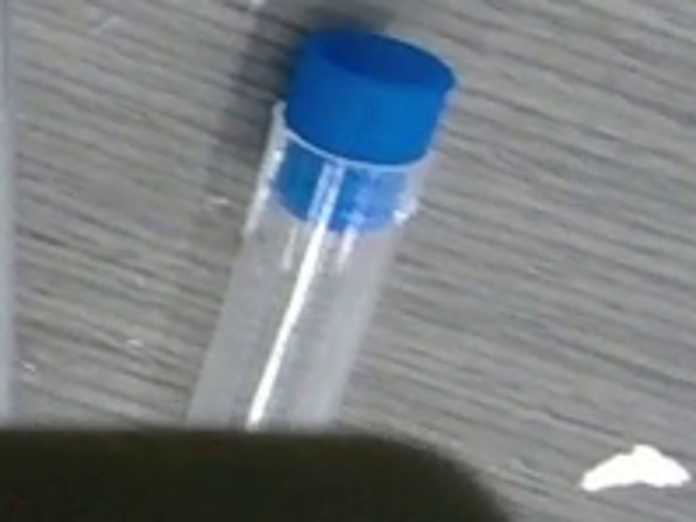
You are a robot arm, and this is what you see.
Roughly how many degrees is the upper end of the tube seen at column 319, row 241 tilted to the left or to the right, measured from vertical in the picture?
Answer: Right by 17°
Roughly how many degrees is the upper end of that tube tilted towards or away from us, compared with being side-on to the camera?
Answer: Towards by 35°
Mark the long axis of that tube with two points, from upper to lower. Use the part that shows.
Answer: column 383, row 35 and column 255, row 446
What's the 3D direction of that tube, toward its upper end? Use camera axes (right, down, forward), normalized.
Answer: (0.25, -0.79, -0.56)
